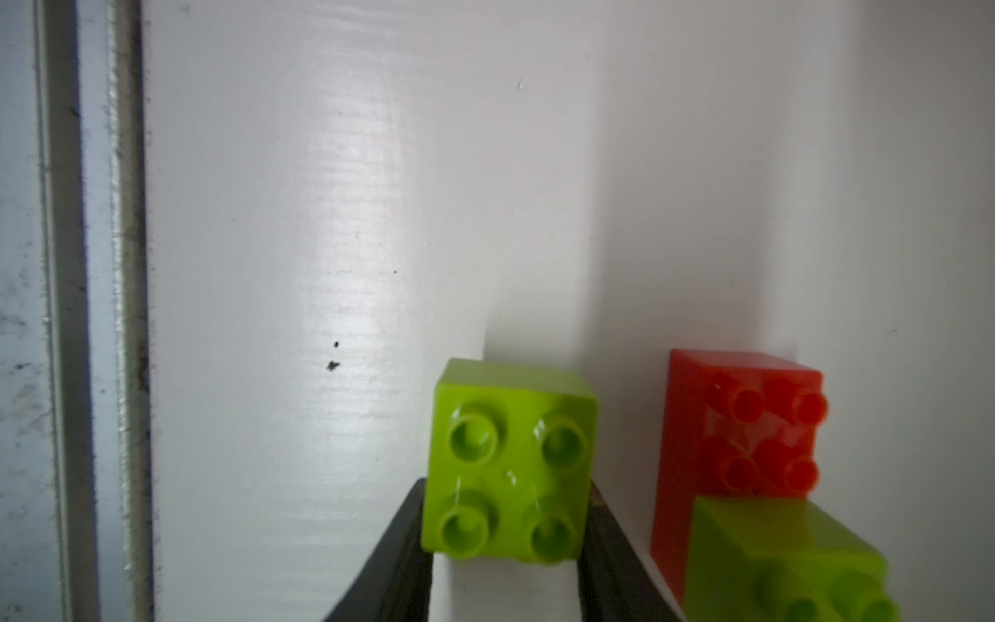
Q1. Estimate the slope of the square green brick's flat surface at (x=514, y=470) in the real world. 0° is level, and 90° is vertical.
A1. 5 degrees.

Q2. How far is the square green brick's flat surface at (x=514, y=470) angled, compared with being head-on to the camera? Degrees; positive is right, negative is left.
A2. 4

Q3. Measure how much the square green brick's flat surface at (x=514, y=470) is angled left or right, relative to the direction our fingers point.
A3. 3 degrees right.

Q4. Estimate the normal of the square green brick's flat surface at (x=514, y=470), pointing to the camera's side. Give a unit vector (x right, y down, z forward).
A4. (0.02, 0.05, -1.00)

